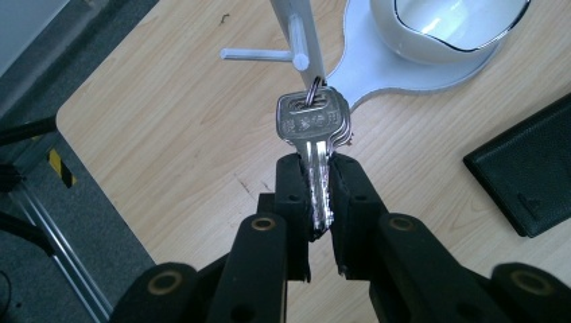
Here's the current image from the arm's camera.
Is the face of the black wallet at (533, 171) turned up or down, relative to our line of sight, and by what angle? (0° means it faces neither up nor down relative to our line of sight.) Up by 6 degrees.
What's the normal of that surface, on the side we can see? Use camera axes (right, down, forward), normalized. x=-0.19, y=-0.12, z=-0.97
